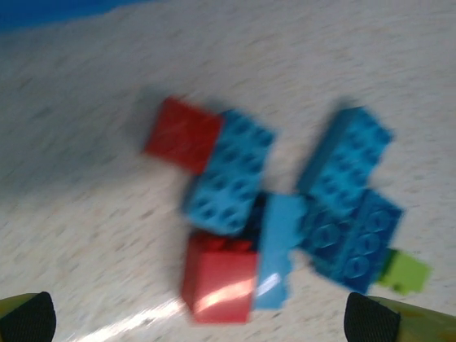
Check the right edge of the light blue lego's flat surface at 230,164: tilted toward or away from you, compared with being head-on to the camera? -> away
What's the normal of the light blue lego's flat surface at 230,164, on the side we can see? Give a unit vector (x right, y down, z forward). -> x=0.38, y=0.00, z=-0.92
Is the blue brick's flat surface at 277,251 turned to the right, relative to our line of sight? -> yes
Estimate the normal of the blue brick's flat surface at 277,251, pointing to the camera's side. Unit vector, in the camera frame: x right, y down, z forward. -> x=0.38, y=0.05, z=-0.92
